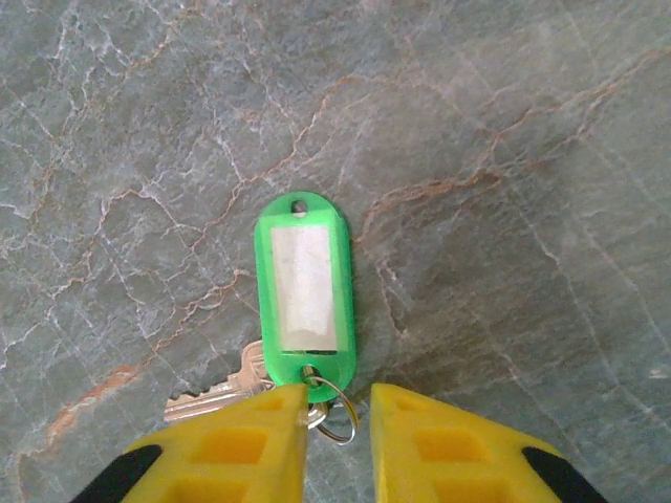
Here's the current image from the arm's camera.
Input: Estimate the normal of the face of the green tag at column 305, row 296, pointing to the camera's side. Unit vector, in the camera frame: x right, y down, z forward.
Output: x=-0.28, y=0.16, z=-0.95
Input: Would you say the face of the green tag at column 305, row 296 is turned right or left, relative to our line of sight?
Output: left
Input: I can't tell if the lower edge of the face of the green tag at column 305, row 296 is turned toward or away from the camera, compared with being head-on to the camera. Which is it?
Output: away
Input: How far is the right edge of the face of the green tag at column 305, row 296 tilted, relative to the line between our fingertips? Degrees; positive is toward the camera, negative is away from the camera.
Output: 16
